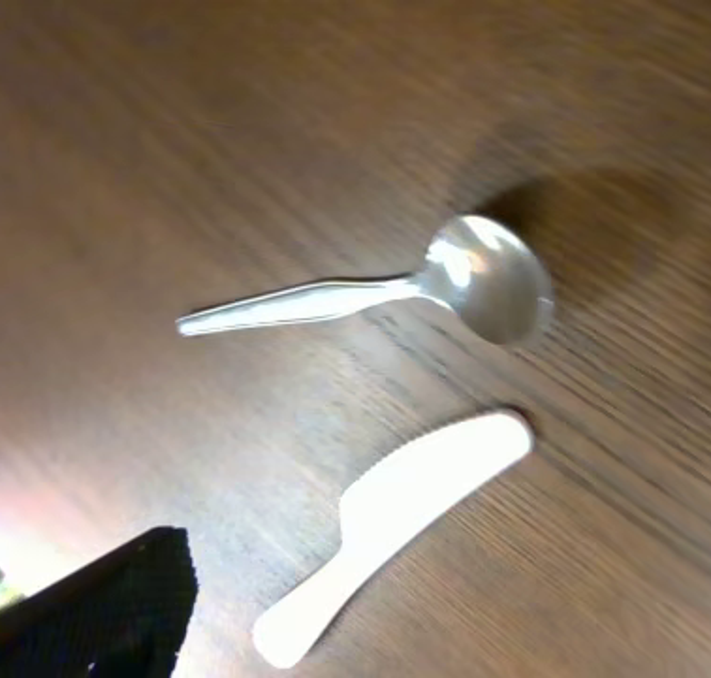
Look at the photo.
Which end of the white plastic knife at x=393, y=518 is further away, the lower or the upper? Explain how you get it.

Ends: upper x=506, y=401; lower x=262, y=654
Axis, lower to upper (right, down, forward): (0.38, -0.62, -0.68)
Result: Lower

